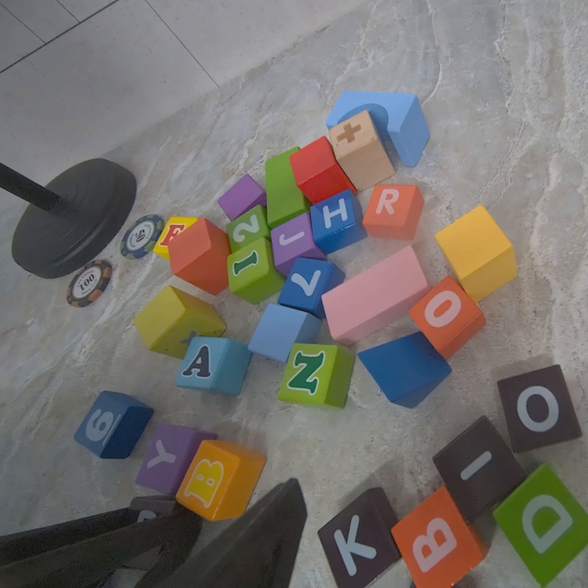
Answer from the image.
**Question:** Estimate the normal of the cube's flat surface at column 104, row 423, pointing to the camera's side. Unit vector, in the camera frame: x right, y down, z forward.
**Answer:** (-0.61, -0.40, -0.68)

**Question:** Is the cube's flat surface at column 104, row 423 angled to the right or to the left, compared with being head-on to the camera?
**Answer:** left

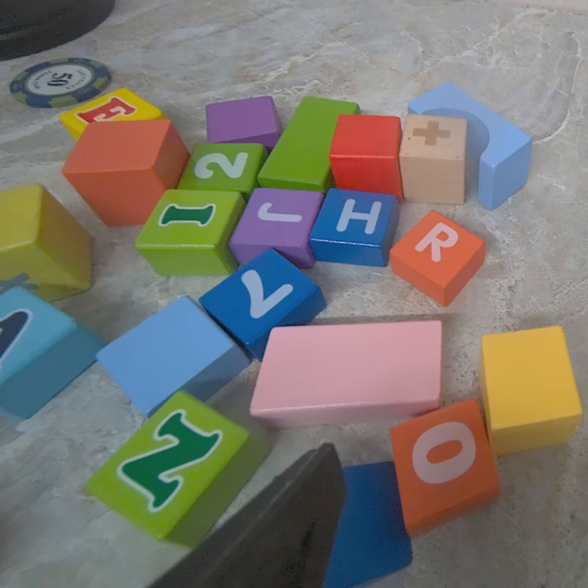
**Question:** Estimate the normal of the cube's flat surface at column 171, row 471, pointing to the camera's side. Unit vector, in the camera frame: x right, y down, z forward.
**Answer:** (-0.28, -0.54, -0.79)

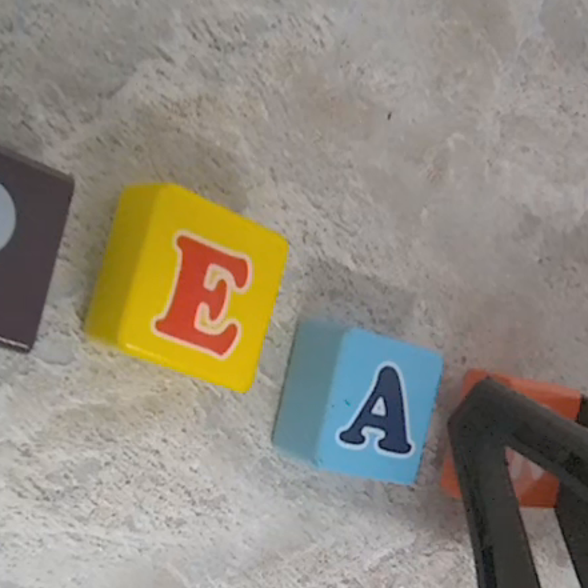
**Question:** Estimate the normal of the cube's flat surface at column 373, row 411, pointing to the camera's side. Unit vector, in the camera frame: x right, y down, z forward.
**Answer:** (0.48, 0.12, -0.87)

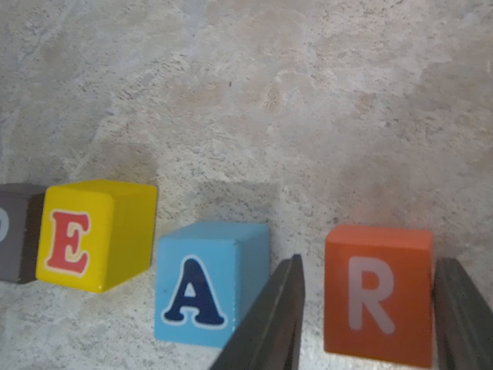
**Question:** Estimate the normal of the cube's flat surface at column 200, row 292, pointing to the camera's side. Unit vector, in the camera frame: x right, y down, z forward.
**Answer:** (-0.51, 0.16, -0.84)

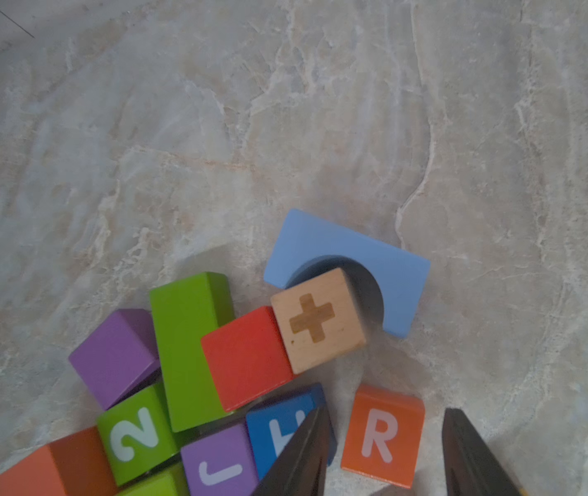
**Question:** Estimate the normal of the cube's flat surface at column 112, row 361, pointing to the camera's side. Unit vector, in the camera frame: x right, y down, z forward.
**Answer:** (-0.38, -0.19, -0.91)

